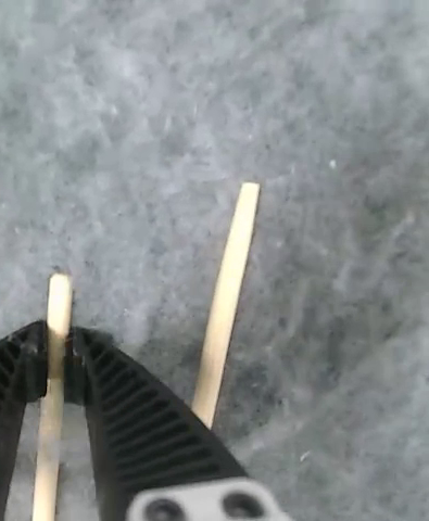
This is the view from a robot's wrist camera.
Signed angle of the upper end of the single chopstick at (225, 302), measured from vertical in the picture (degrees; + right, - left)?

12

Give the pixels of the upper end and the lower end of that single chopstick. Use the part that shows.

(251, 182) and (200, 425)

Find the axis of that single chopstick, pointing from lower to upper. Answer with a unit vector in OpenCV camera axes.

(0.20, -0.98, -0.06)

